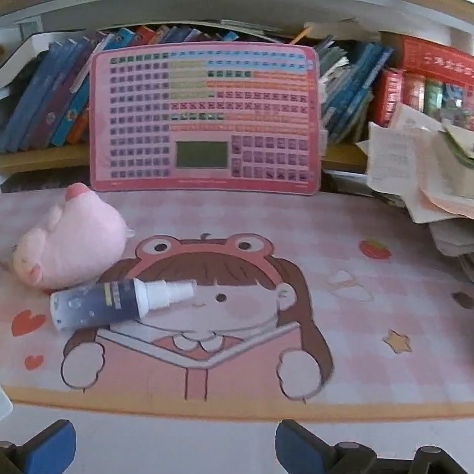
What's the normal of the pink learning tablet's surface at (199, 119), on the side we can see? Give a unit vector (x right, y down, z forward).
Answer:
x=-0.01, y=0.13, z=-0.99
